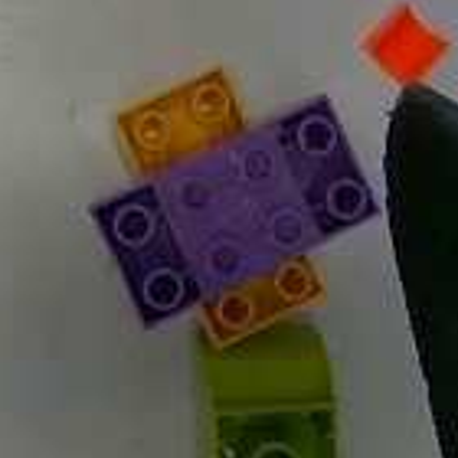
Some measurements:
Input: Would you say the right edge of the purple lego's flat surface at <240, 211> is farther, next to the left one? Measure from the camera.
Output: yes
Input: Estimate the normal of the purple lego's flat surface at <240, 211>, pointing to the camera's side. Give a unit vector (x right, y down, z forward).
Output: (0.24, 0.10, -0.97)
